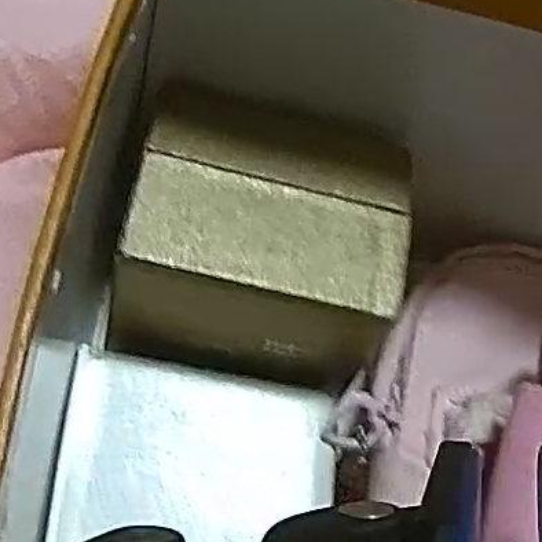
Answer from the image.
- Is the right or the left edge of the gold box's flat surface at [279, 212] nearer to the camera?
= left
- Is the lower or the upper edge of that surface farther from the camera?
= upper
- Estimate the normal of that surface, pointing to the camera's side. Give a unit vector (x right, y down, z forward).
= (0.21, -0.41, -0.88)
